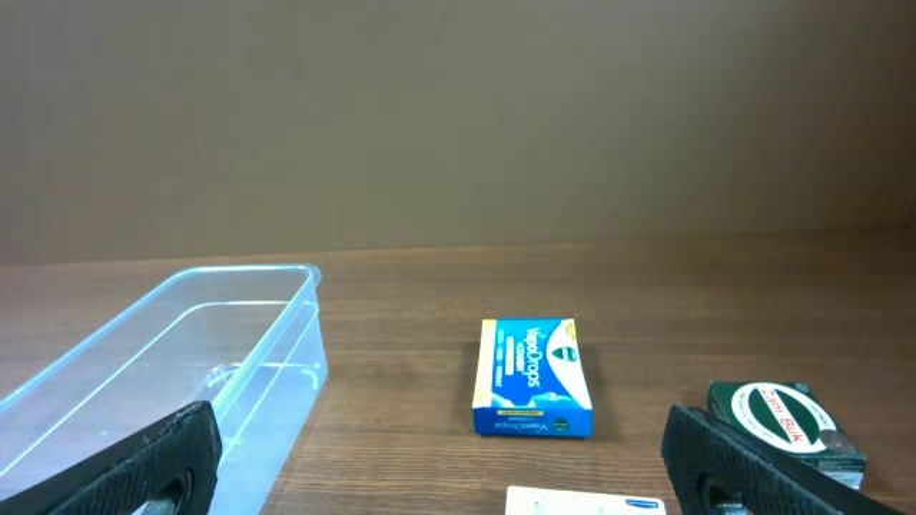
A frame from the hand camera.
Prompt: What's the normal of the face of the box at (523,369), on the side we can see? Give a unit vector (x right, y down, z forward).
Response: x=-0.10, y=-0.90, z=-0.43

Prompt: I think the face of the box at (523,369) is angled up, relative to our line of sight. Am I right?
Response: yes

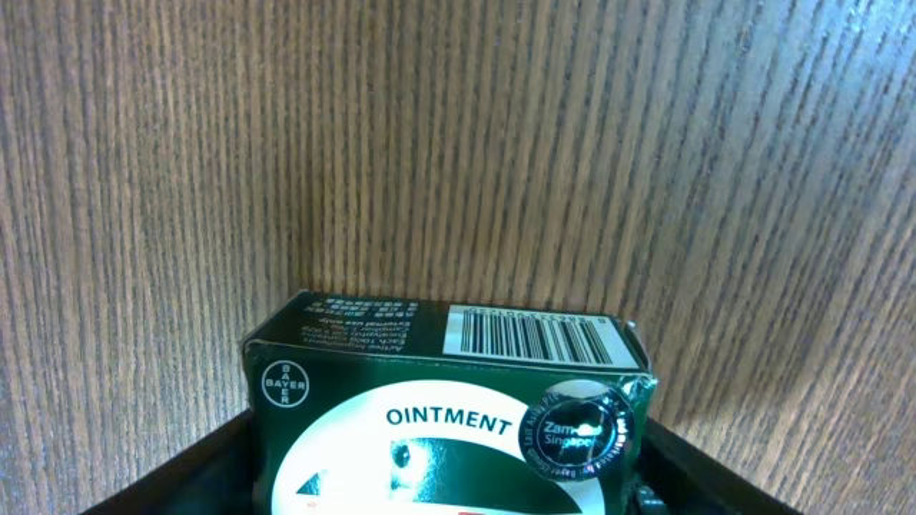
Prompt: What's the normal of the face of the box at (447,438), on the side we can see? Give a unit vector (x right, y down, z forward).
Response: x=-0.05, y=0.13, z=-0.99

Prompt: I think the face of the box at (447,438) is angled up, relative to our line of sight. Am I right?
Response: no

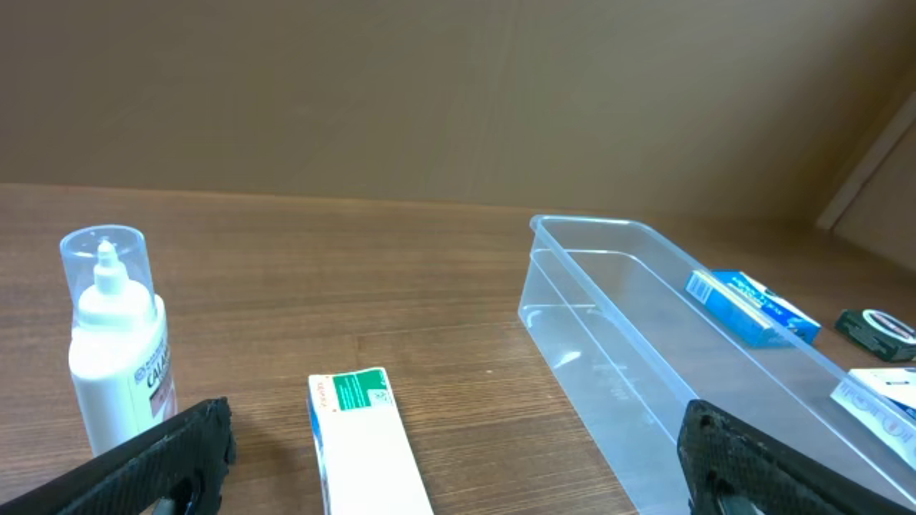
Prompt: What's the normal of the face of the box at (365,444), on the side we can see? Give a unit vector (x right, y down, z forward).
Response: x=0.19, y=-0.85, z=-0.49

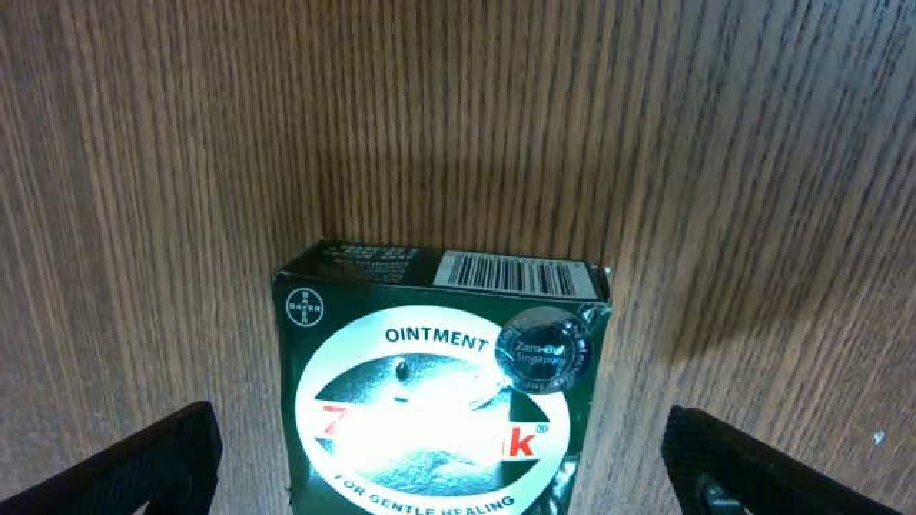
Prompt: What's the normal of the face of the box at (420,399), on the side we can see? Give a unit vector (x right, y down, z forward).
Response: x=-0.12, y=0.30, z=-0.95

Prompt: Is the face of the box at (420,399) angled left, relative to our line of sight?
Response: yes

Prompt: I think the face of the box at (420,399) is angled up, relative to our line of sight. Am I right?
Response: no

